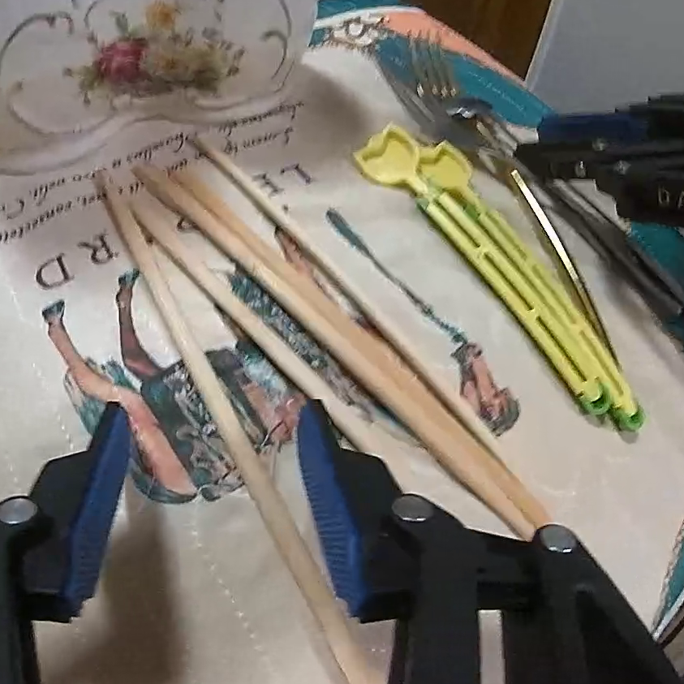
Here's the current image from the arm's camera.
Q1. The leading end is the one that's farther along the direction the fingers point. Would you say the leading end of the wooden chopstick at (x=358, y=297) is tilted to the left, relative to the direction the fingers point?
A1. yes

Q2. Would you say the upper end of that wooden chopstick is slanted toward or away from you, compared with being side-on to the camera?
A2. away from me

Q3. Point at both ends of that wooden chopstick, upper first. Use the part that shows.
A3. (x=197, y=138) and (x=506, y=465)

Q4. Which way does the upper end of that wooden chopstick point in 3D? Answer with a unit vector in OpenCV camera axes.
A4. x=-0.64, y=-0.72, z=0.27

